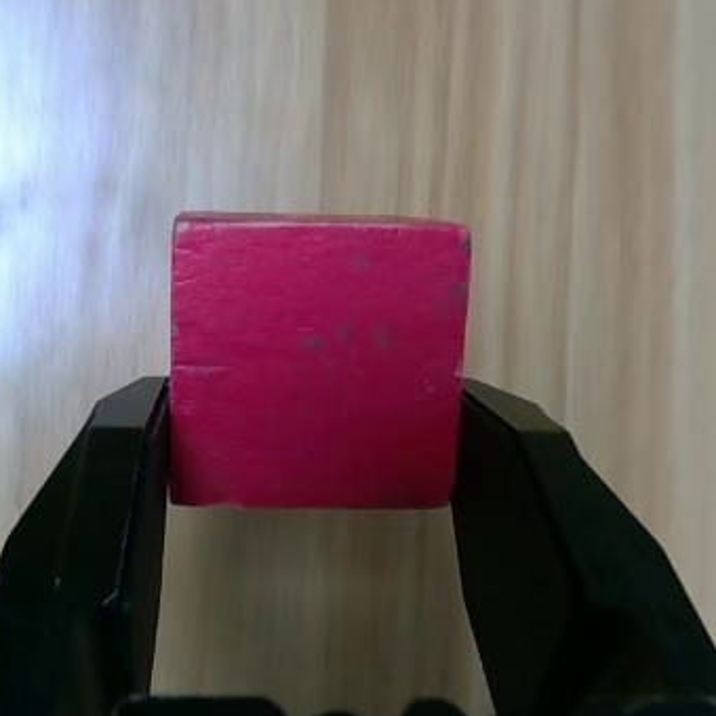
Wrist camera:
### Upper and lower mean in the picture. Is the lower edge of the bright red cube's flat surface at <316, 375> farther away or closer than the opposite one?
farther away

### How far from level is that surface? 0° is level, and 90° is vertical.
10°

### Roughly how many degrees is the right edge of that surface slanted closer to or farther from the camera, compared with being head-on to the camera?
6° farther from the camera

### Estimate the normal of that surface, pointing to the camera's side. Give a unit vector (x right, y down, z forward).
(0.15, 0.18, -0.97)

